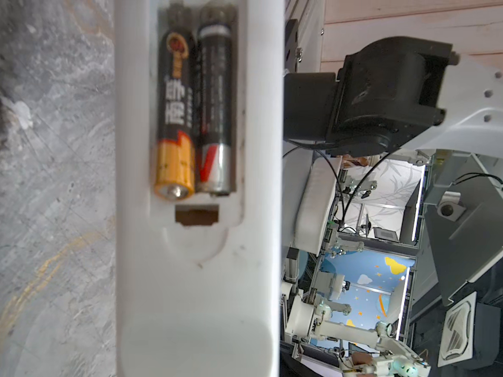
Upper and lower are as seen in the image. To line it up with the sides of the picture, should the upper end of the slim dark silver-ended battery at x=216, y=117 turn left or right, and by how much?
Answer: turn it 1° right
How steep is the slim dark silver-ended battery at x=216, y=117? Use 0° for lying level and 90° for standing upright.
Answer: 13°
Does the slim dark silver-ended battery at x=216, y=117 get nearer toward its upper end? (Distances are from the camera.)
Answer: no
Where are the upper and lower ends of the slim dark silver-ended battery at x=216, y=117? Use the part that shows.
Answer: x=215, y=21 and x=217, y=194
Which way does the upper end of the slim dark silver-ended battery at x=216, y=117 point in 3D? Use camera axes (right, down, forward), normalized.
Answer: x=-0.03, y=-0.98, z=0.20
